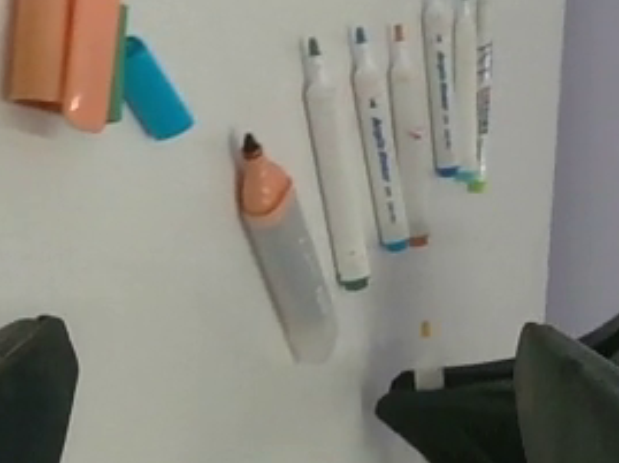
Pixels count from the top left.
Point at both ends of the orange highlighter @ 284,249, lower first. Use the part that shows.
322,362 and 245,135
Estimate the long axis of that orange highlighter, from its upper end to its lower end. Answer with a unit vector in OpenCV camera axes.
(0.24, 0.78, 0.58)
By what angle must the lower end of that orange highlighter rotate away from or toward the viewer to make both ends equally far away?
turn it toward the viewer by 37 deg
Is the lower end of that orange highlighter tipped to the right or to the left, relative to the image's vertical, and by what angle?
right by 19 deg
